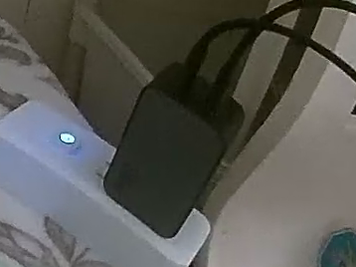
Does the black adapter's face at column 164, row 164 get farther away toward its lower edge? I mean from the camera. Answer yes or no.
yes

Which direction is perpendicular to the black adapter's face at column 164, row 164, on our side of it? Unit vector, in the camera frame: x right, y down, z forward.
(-0.32, 0.40, -0.86)

